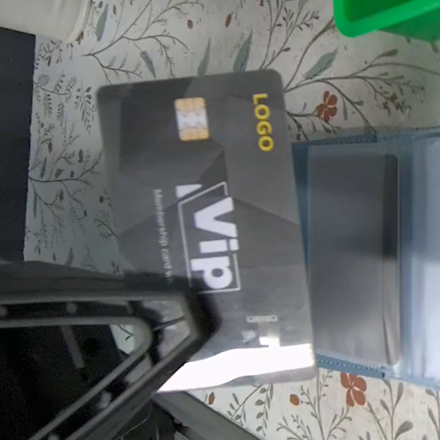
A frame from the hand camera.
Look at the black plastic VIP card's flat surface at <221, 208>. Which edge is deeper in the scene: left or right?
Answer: the left edge
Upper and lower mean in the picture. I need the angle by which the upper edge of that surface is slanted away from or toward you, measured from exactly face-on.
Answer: toward me by 7°
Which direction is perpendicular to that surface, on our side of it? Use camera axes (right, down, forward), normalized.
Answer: [-0.57, 0.12, -0.81]
